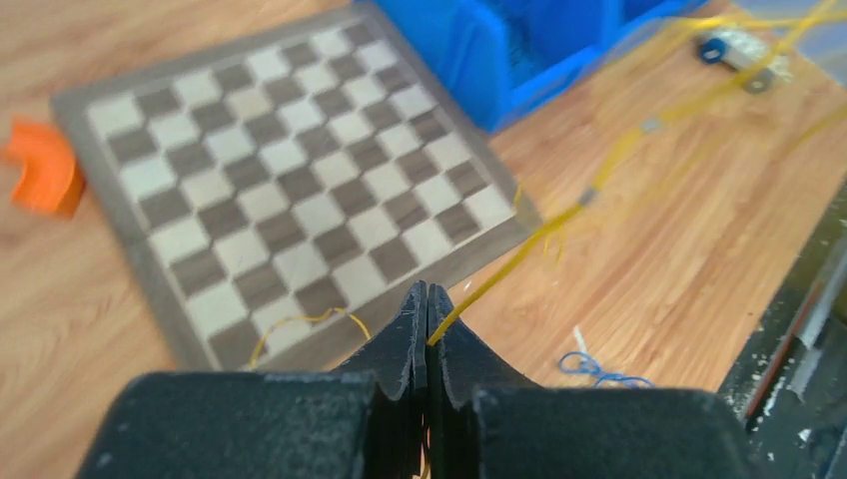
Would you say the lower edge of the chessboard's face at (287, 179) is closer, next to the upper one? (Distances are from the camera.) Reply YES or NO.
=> YES
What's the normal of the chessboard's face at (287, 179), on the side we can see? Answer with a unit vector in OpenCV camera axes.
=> (0.17, -0.38, -0.91)
